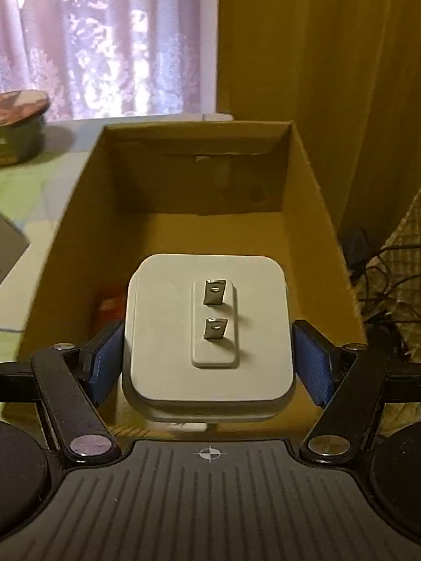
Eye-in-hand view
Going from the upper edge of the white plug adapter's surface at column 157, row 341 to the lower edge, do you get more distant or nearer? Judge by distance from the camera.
Nearer.
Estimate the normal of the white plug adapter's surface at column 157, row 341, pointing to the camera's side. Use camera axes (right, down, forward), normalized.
(0.08, -0.46, -0.89)
